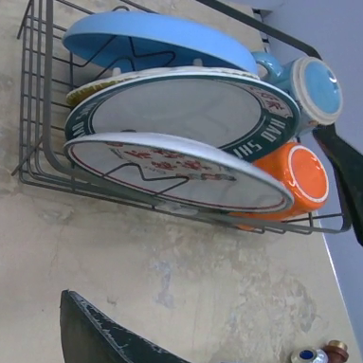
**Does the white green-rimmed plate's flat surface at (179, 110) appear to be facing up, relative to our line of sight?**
no

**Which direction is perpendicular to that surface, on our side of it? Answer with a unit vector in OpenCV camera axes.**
[0.03, 0.93, -0.37]

